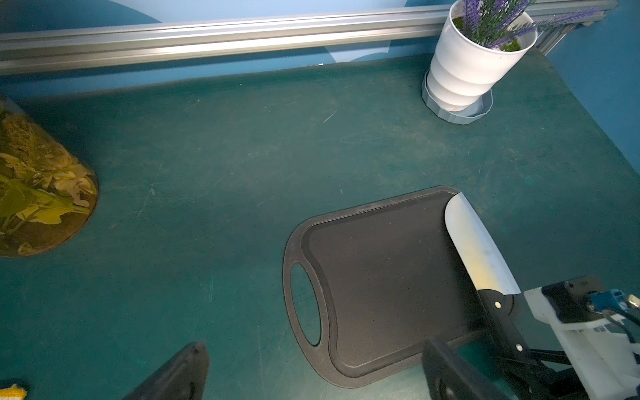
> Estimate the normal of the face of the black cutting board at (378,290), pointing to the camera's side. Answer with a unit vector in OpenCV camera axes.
(0.11, -0.40, -0.91)
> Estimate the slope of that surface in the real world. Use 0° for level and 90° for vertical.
0°
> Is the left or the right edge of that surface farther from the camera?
Right
